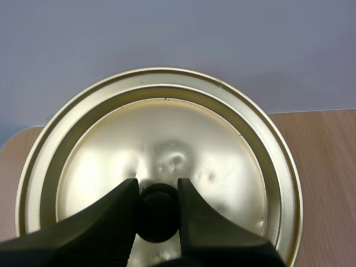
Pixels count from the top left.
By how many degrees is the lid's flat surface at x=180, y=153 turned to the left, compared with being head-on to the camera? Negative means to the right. 2
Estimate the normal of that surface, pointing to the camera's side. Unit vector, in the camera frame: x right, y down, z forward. [-0.04, -0.16, -0.99]
